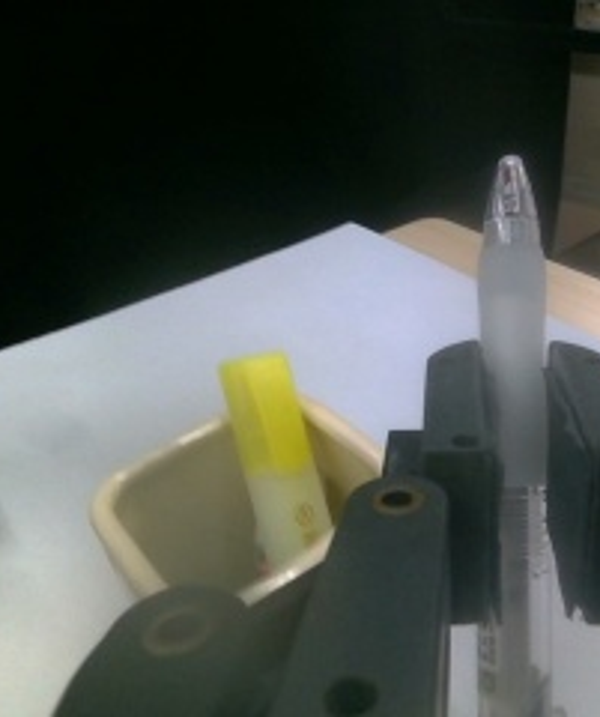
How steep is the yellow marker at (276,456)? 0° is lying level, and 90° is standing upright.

58°

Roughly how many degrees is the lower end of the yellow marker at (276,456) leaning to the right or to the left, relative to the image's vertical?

to the right by 14°

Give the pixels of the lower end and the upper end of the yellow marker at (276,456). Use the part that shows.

(301,557) and (251,357)

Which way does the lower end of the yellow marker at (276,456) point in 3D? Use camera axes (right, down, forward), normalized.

[0.23, 0.97, -0.01]

